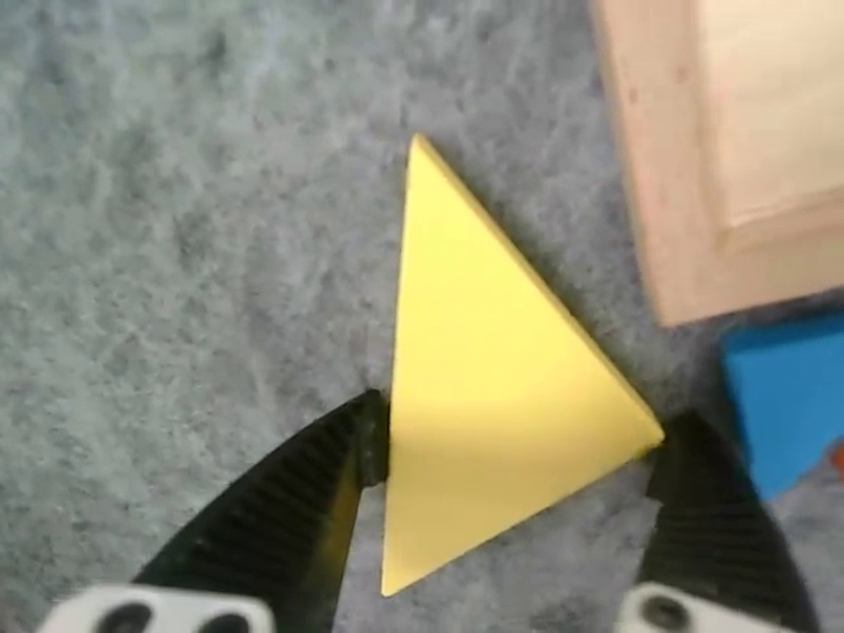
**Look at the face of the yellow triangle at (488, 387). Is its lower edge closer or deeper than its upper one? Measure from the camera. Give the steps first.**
Normal (right, down, forward): x=-0.09, y=0.46, z=-0.88
Result: Deeper

